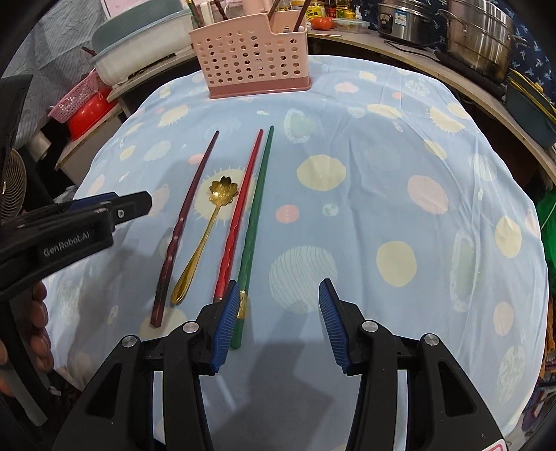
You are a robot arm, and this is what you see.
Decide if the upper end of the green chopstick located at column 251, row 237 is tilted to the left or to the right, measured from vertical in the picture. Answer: right
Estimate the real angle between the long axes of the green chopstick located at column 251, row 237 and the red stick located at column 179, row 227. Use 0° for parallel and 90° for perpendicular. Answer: 1°
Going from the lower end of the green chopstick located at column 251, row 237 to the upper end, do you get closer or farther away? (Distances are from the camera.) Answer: farther away
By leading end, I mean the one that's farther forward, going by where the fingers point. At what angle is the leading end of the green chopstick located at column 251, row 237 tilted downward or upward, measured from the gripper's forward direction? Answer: 44° up
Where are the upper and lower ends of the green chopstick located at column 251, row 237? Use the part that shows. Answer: column 271, row 125 and column 236, row 349
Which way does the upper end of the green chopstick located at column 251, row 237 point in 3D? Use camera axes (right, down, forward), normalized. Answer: [0.07, -0.84, 0.54]
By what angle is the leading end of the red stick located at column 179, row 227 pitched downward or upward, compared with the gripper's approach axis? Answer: 45° up
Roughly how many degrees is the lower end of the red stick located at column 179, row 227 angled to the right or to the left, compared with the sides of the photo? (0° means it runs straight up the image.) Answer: 18° left
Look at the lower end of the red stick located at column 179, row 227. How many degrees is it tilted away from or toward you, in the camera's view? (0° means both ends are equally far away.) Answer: 34° toward
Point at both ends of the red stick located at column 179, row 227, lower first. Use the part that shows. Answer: column 155, row 327 and column 218, row 131
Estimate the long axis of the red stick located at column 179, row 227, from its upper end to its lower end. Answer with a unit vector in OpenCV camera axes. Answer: [-0.06, 0.84, -0.54]
